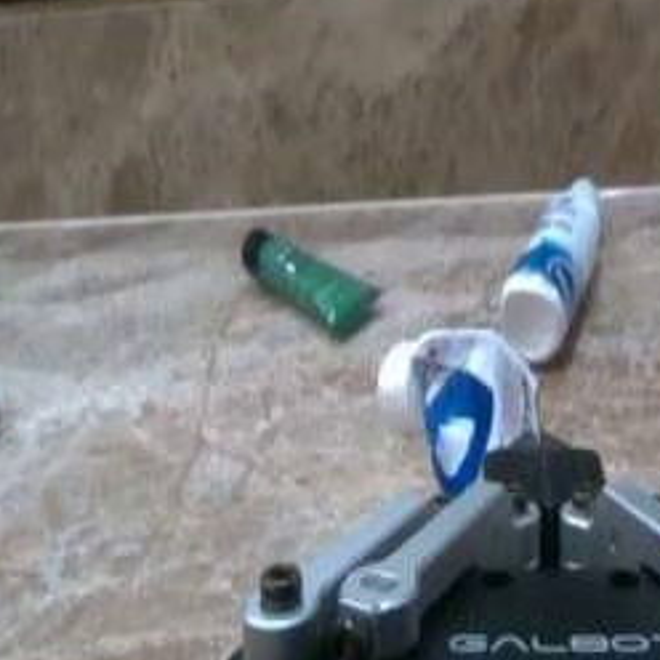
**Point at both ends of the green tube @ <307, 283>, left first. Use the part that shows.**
<243, 244> and <369, 321>

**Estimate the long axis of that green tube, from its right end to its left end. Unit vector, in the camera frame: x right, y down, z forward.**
(-0.69, -0.34, 0.63)

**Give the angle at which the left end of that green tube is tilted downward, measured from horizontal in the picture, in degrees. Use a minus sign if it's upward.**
-32

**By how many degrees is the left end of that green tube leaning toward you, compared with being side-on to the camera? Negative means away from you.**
-42

